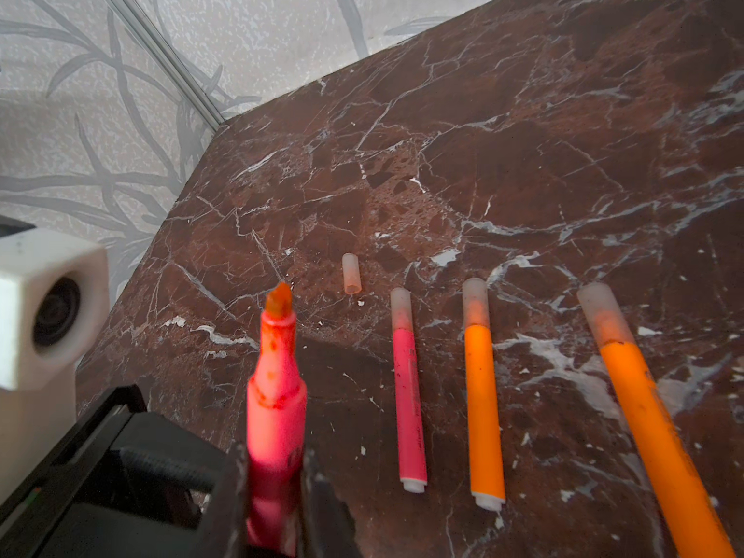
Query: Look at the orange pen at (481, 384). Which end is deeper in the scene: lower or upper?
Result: The upper end.
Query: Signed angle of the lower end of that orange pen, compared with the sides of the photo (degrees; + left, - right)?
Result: -5
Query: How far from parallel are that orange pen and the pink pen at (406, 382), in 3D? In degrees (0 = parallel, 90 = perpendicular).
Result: 5 deg.
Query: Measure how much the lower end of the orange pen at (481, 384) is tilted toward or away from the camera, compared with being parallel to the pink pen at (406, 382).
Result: 0 deg.
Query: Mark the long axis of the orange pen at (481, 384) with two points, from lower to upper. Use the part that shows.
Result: (491, 510) and (471, 278)
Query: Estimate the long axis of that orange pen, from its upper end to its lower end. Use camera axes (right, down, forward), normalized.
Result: (-0.08, 0.84, -0.54)
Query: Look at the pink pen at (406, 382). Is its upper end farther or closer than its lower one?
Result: Farther.
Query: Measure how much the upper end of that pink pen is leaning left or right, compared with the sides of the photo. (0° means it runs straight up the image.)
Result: Left by 4 deg.
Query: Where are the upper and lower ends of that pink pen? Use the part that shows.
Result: (400, 287) and (413, 492)
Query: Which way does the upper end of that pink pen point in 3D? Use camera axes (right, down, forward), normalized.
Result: (-0.01, -0.83, 0.56)
